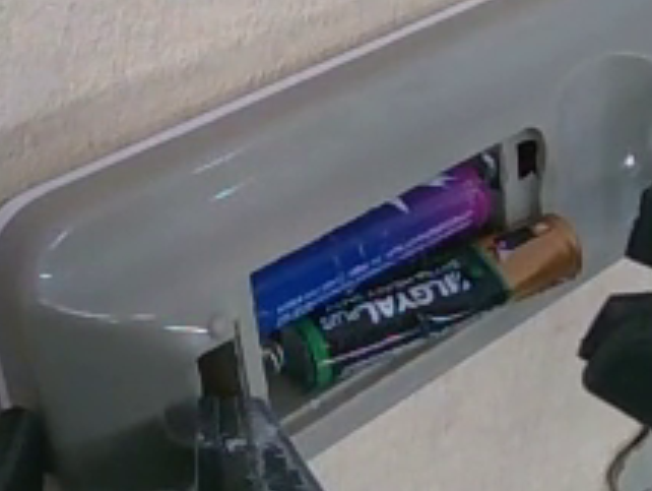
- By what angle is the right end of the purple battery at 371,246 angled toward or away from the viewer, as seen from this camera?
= Away from the viewer by 36°.
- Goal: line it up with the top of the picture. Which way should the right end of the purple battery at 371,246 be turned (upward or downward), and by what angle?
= Turn it downward by 28°.
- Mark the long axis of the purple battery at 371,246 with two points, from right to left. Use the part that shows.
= 496,179 and 248,311
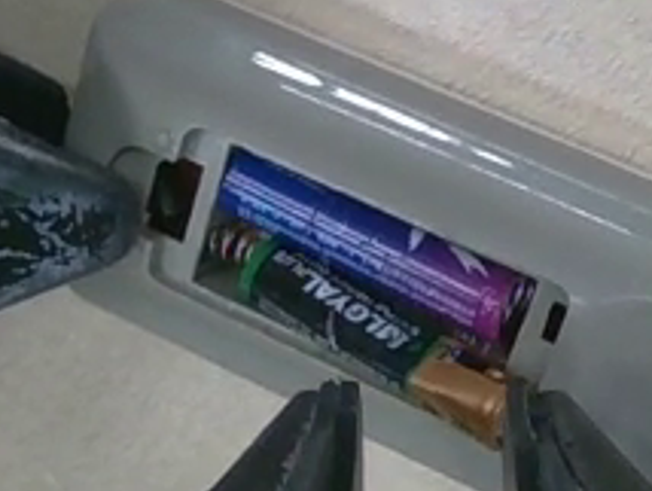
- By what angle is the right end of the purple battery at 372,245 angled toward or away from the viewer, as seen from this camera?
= Toward the viewer by 15°.
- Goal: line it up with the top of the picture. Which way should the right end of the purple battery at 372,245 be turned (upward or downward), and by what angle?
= Turn it upward by 26°.
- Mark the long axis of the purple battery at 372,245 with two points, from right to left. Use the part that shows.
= 520,317 and 222,171
